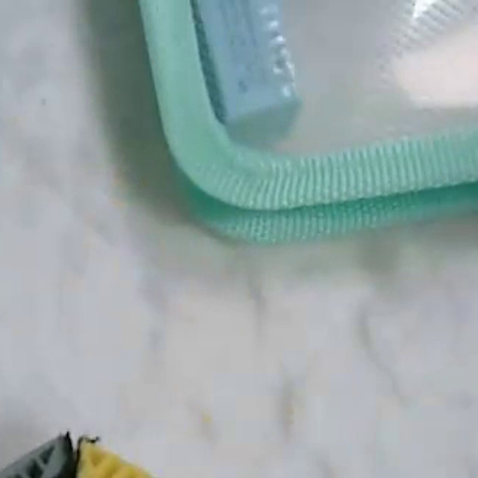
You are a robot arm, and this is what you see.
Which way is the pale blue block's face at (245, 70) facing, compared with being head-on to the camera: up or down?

up

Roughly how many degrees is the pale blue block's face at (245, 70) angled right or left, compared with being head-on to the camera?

right by 6 deg

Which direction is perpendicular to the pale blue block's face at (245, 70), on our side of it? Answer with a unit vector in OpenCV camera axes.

(0.09, -0.28, -0.96)

